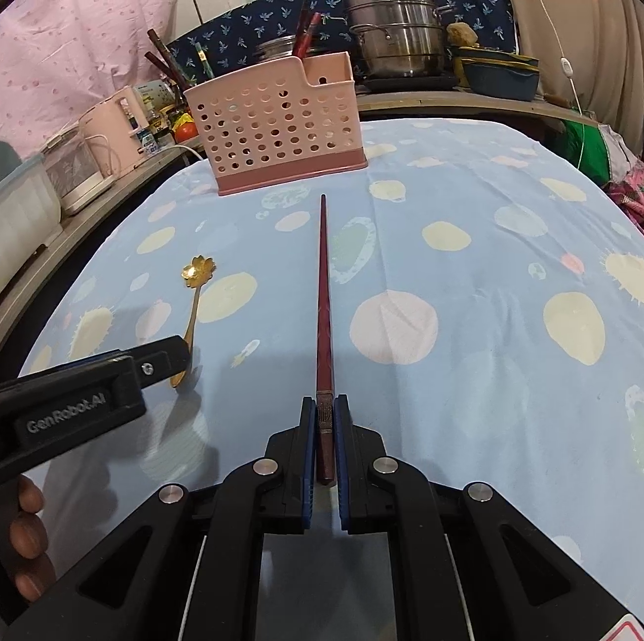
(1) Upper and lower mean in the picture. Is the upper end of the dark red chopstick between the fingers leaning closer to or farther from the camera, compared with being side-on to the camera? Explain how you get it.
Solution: Ends: upper [323, 194]; lower [326, 484]
Axis, lower to upper (right, down, forward): [0.00, -0.71, 0.70]
Result: farther
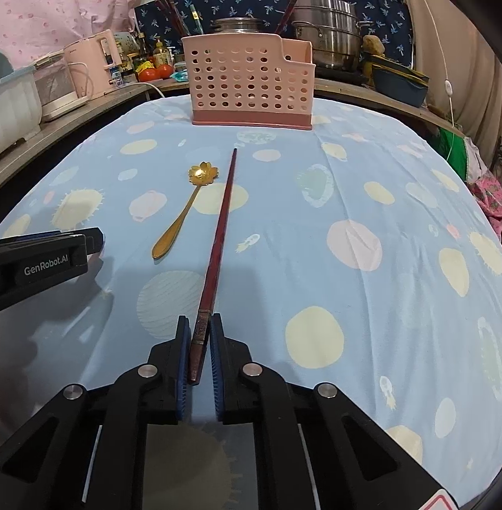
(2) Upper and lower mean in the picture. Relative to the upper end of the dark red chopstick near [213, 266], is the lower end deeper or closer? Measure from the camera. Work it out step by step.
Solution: Ends: lower [189, 384]; upper [236, 148]
Axis, upper to lower (right, down, forward): [-0.05, 0.73, -0.68]
Result: closer
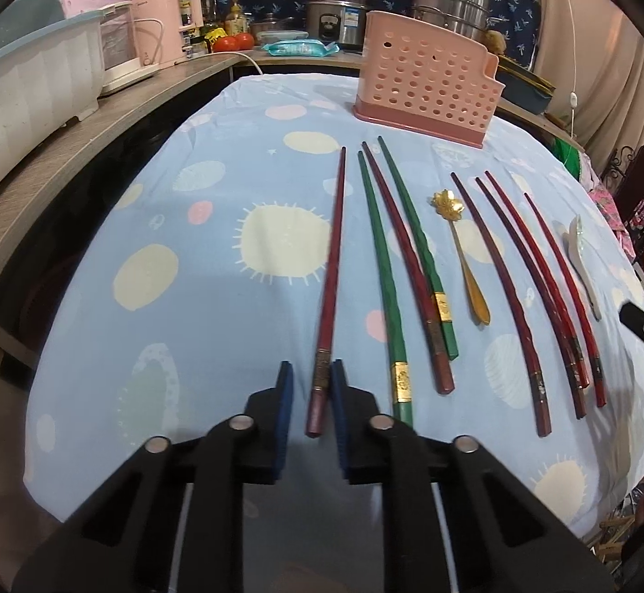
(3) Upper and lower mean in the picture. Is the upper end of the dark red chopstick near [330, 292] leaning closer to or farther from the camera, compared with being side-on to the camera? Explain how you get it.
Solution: Ends: upper [343, 146]; lower [313, 437]
Axis, lower to upper (right, down, forward): [0.10, -0.84, 0.54]
Result: farther
